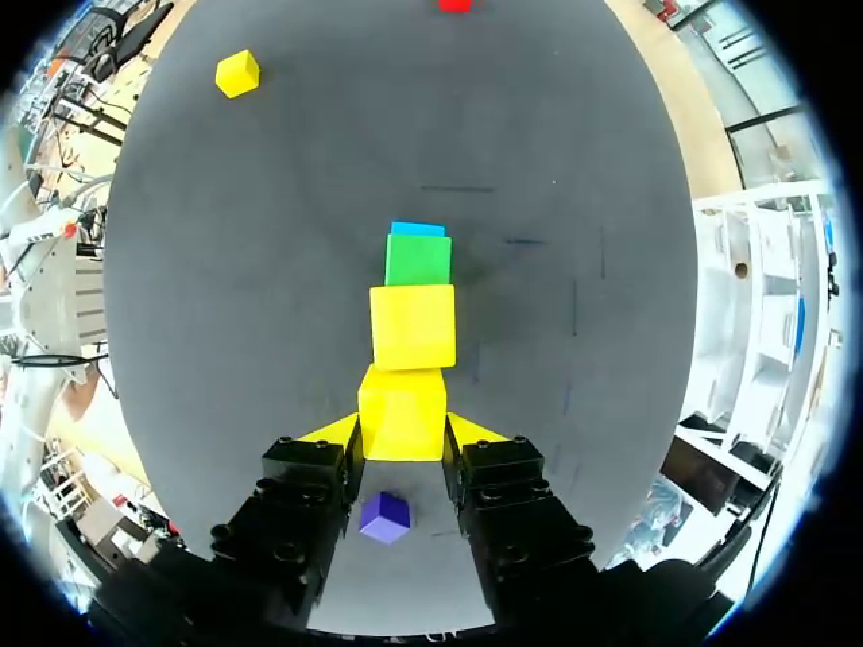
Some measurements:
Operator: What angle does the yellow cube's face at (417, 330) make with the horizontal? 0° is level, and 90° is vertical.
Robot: 4 degrees
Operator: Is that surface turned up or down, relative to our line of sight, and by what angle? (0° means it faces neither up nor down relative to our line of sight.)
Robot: 12 degrees down
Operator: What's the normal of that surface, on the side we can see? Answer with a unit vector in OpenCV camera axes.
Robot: (0.15, 0.19, -0.97)
